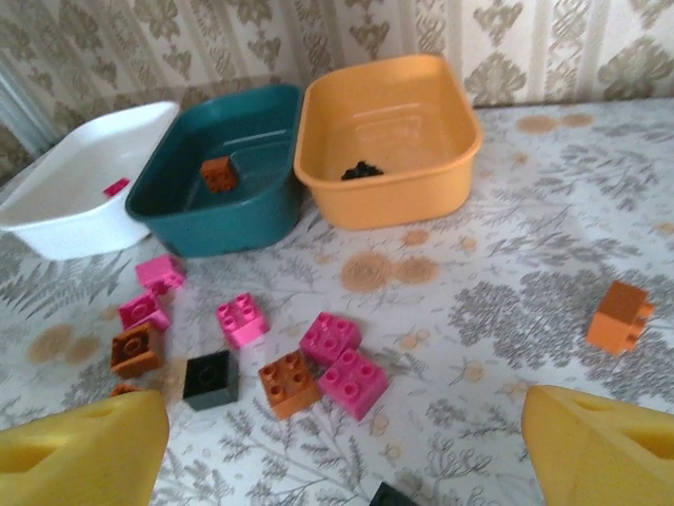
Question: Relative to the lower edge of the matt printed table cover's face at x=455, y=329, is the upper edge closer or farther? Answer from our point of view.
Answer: Farther.

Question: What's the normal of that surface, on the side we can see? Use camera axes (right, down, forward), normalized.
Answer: [-0.21, -0.70, -0.68]

